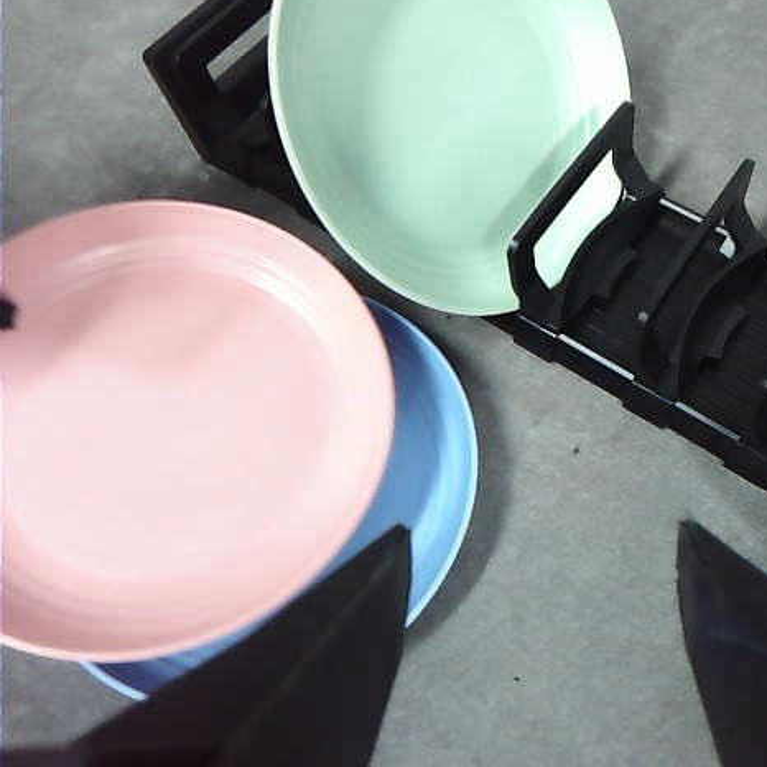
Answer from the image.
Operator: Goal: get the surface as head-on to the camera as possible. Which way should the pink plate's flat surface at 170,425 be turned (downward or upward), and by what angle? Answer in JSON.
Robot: {"turn": "down", "degrees": 13}
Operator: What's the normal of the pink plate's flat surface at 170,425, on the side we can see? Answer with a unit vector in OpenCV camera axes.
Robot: x=-0.05, y=-0.26, z=-0.96
